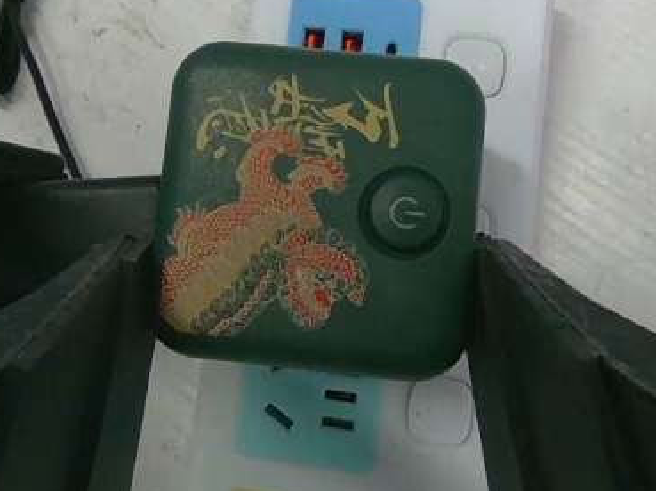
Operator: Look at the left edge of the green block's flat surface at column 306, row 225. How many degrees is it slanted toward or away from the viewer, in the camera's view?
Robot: Away by 6°
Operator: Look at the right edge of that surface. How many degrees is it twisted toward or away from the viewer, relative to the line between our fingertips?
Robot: Toward by 5°
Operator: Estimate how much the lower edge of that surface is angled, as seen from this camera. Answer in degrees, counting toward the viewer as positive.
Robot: 2
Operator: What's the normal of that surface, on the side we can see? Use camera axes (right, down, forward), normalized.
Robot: x=-0.08, y=-0.01, z=-1.00
